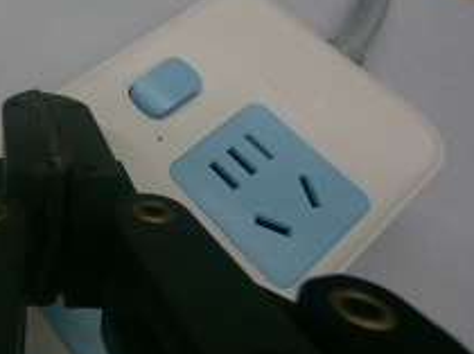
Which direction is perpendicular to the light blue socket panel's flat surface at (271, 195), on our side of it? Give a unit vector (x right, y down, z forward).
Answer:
x=0.42, y=-0.40, z=-0.81
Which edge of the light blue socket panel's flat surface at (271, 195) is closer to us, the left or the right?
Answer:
left
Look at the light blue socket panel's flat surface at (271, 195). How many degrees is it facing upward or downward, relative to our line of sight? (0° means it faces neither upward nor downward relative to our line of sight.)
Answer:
25 degrees up
